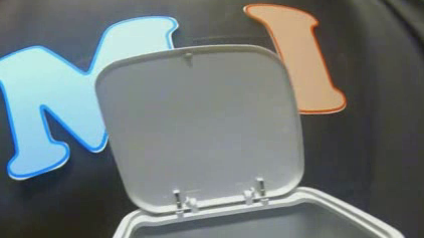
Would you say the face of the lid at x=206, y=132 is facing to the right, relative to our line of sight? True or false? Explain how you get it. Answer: Normal (right, down, forward): (0.17, 0.03, -0.99)
Result: True
